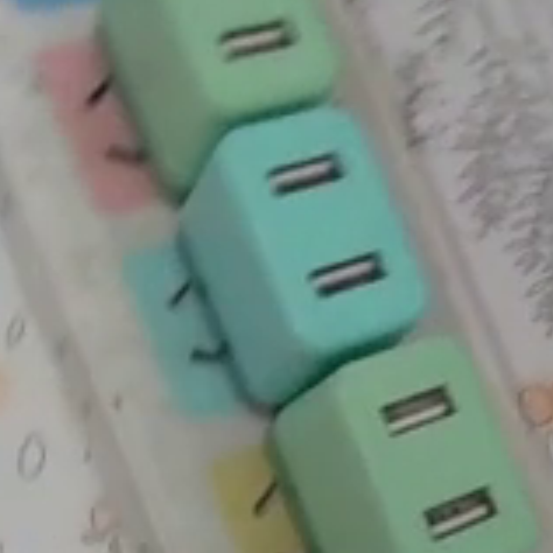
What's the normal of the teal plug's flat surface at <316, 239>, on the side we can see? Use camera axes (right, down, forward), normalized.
x=0.24, y=-0.33, z=-0.91
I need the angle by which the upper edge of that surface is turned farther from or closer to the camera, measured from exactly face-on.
Farther by 21°.
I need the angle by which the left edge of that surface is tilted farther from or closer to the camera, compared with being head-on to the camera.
Closer by 17°.
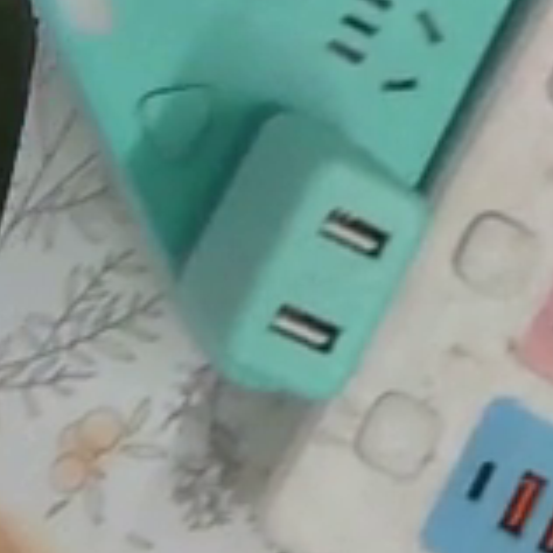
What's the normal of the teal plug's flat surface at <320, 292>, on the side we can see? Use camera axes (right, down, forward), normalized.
x=0.25, y=0.29, z=-0.92
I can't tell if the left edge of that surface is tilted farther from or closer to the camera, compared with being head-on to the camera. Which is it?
Closer.
